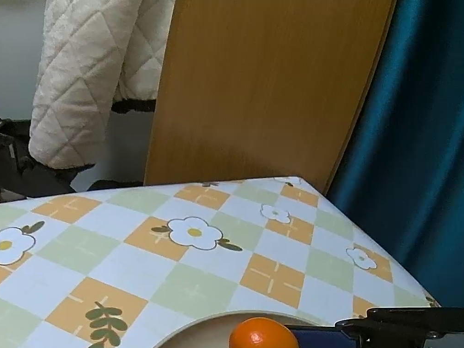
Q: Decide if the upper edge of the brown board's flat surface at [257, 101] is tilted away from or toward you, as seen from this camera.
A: toward me
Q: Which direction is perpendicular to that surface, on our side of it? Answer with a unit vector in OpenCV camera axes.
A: [0.05, 0.41, -0.91]
